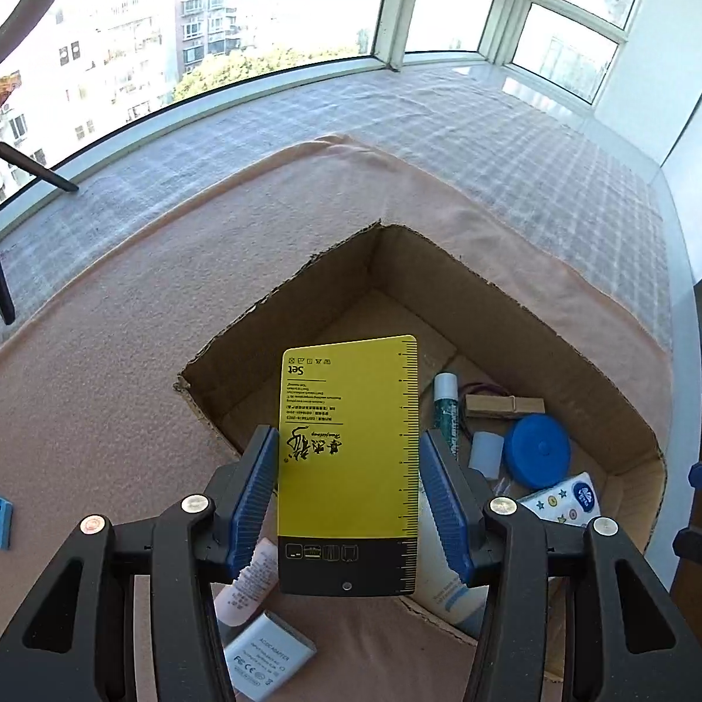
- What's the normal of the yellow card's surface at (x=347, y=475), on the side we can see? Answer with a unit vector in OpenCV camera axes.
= x=-0.09, y=-0.32, z=-0.94
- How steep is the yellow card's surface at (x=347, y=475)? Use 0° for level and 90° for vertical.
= 17°.
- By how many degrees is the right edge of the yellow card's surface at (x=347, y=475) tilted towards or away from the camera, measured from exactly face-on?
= Towards by 6°.
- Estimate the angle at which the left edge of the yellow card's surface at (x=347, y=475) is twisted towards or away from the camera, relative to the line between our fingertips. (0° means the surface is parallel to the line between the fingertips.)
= Away by 6°.
